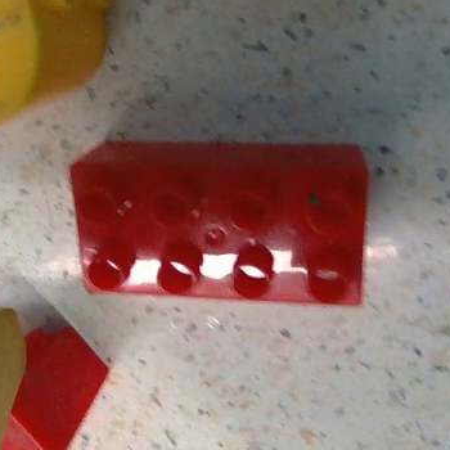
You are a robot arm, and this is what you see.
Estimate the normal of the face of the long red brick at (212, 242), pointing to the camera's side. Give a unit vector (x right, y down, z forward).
(-0.13, 0.41, -0.90)
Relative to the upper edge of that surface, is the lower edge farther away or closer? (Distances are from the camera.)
Farther away.
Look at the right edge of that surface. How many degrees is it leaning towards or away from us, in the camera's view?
9 degrees towards us.
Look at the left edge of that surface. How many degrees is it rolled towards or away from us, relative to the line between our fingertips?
5 degrees away from us.
